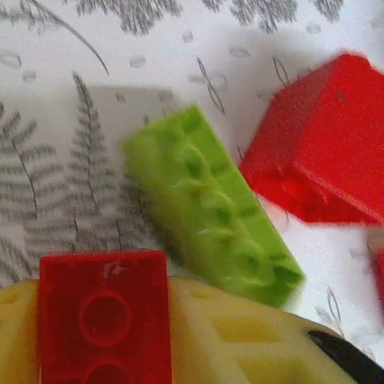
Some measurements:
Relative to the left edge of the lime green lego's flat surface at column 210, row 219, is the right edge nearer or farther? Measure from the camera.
Farther
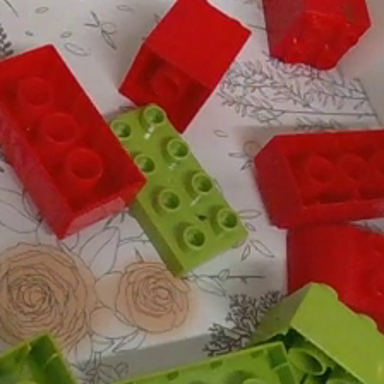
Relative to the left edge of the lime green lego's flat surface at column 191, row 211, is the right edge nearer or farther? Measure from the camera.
Farther
